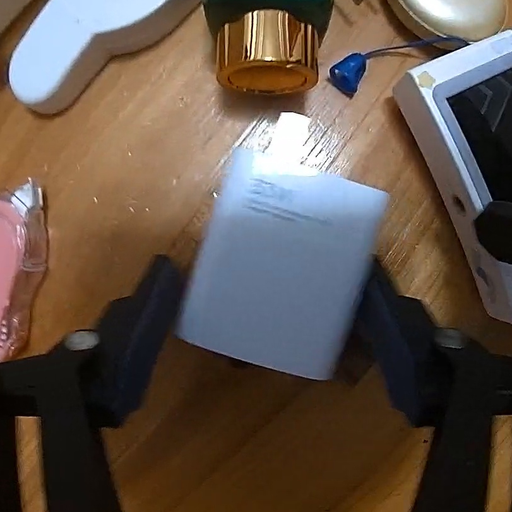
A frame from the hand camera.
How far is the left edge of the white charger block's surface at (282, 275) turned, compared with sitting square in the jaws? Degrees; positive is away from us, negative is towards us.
2
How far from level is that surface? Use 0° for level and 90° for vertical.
2 degrees
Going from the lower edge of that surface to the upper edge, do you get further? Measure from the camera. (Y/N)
N
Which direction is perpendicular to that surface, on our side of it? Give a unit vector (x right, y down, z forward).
[-0.04, 0.09, -0.99]
